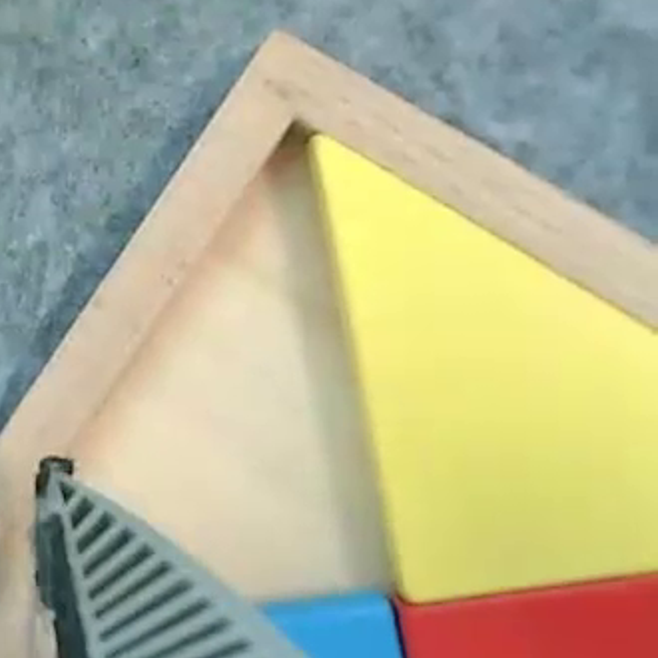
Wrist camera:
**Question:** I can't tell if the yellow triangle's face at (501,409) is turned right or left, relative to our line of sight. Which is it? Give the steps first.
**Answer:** Normal (right, down, forward): (0.13, -0.08, -0.99)
Result: Right

